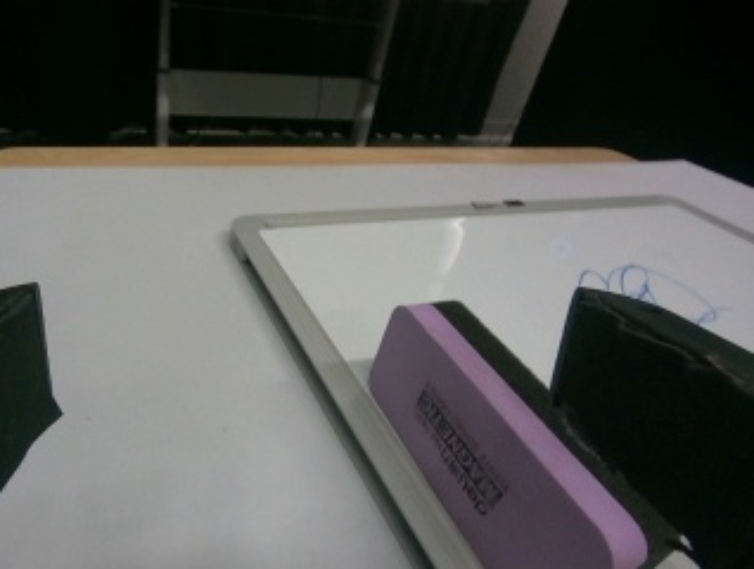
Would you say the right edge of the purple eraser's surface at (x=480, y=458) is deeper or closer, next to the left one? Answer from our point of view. closer
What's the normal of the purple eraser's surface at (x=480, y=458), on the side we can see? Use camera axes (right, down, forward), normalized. x=-0.83, y=0.04, z=-0.56
